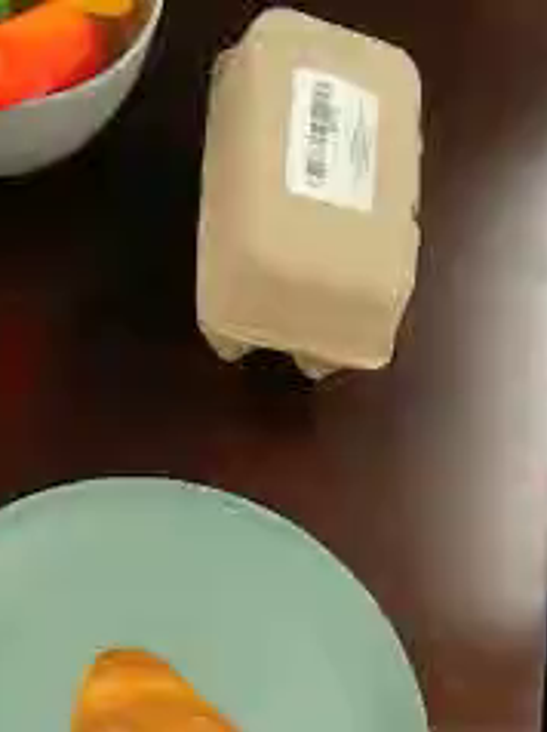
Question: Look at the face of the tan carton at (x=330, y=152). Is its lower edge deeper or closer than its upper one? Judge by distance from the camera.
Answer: closer

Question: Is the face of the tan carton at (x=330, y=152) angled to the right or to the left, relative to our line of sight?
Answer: to the right

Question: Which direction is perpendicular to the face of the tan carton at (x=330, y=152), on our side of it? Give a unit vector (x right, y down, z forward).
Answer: [0.31, -0.51, -0.80]

